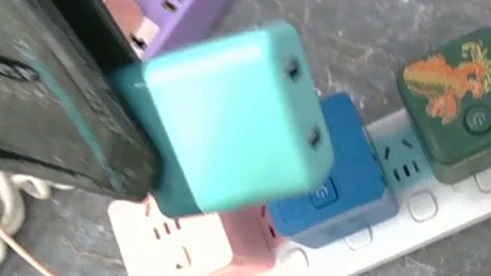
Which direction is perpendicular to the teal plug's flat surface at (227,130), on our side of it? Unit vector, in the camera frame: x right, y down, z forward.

(-0.33, 0.26, -0.91)

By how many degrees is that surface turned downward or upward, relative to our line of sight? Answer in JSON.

{"direction": "down", "degrees": 16}

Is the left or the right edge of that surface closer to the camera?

right

